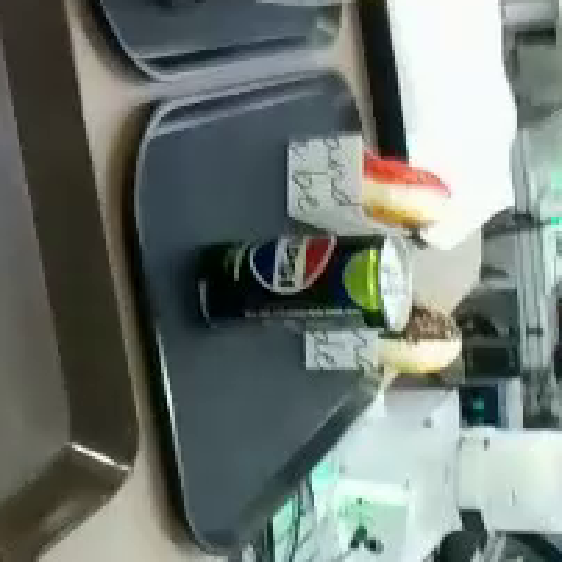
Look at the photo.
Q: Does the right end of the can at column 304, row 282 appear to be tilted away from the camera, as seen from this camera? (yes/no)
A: No
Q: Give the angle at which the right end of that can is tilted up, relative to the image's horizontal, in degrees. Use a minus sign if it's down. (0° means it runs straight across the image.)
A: 1
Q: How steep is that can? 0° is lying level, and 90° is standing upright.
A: 88°
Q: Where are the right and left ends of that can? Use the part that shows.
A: column 410, row 280 and column 198, row 284
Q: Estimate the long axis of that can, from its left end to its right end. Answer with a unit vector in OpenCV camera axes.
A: (0.88, -0.02, -0.47)
